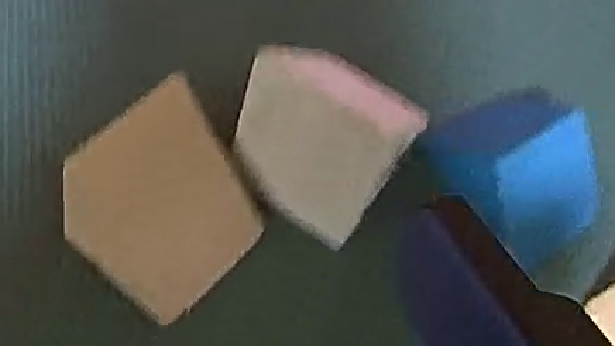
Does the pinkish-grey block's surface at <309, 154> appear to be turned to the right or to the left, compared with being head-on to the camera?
to the left
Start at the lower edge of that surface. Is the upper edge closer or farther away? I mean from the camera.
closer
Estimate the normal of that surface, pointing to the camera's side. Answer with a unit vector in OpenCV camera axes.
[-0.53, 0.64, -0.56]
